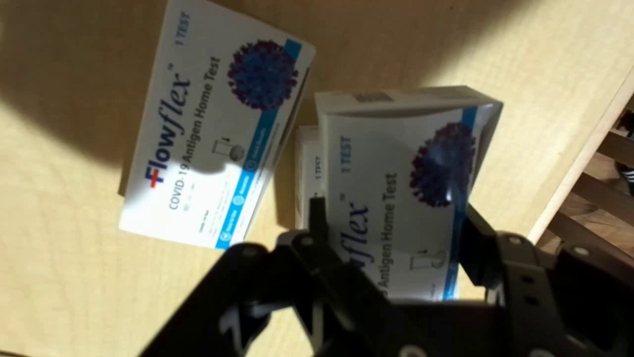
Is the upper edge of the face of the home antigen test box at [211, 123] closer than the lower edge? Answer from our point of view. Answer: yes
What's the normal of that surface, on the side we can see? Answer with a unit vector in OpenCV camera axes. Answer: (0.18, 0.45, -0.87)
